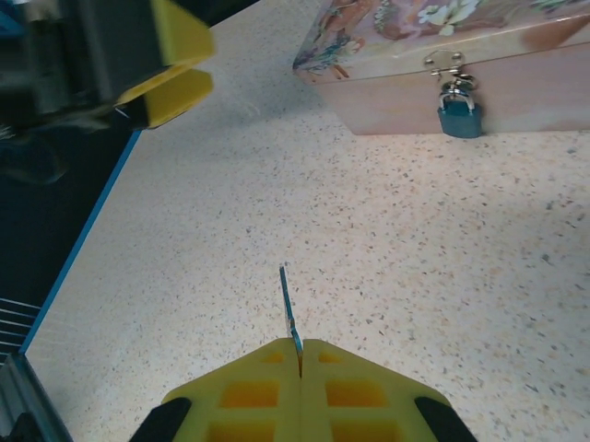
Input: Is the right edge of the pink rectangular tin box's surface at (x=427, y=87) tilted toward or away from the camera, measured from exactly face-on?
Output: Toward the camera
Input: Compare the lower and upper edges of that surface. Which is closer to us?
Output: The upper edge
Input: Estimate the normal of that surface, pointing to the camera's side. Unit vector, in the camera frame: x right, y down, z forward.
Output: (-0.38, 0.91, -0.16)
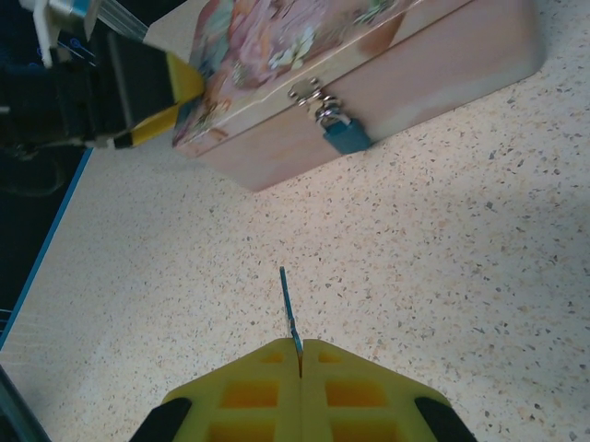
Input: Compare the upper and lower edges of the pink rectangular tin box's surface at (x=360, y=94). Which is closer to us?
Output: The upper edge
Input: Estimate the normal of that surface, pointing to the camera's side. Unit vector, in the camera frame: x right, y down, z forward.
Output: (0.02, 0.90, -0.43)
